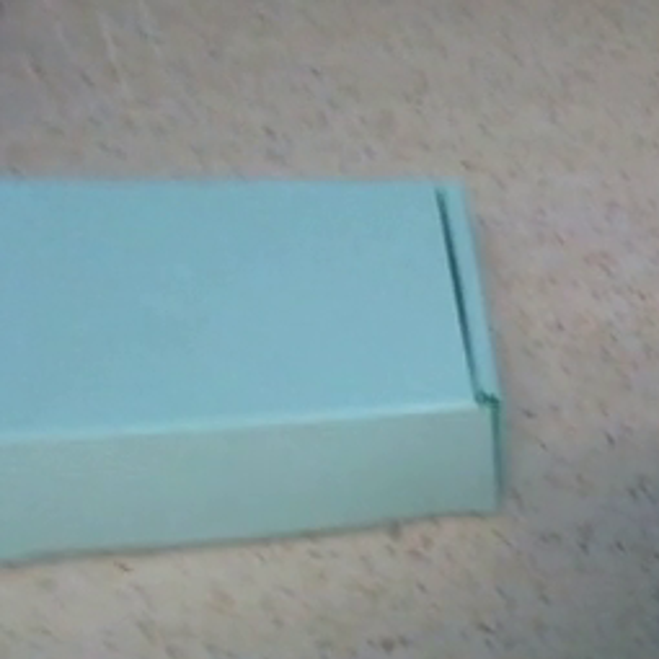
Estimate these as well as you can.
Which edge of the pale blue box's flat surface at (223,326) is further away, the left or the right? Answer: left
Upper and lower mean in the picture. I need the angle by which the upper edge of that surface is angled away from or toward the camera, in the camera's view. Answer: away by 49 degrees
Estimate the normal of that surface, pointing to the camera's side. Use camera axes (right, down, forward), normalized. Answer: x=-0.12, y=-0.74, z=-0.66
